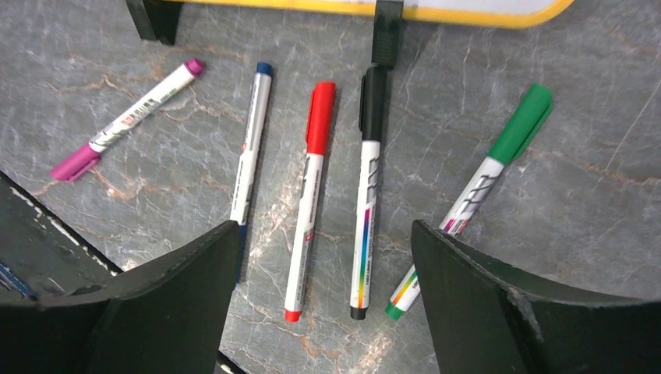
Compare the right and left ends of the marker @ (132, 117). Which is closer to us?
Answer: right
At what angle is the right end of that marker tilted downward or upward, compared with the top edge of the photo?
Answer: up by 40 degrees
